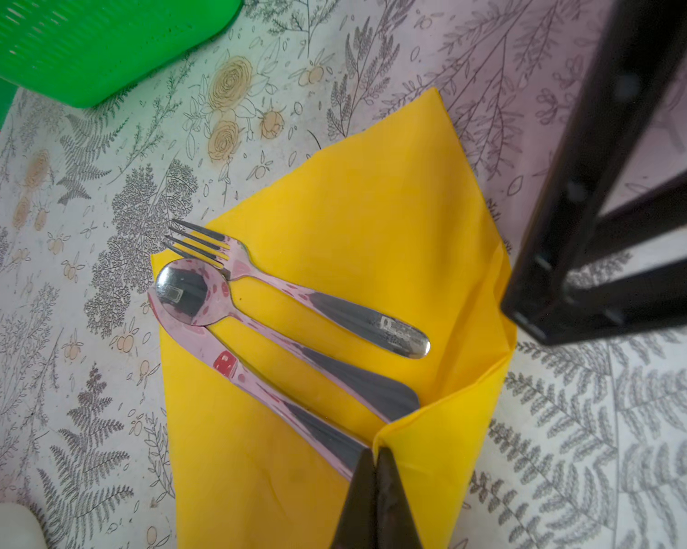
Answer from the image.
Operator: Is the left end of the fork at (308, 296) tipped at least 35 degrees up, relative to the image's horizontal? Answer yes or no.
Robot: No
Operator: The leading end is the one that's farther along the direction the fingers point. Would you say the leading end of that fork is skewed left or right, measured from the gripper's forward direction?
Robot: Left
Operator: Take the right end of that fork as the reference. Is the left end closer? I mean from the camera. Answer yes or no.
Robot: No
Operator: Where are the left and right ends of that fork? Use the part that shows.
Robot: (168, 227) and (427, 355)
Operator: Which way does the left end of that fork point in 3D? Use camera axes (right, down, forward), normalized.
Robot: (-0.79, -0.32, 0.52)
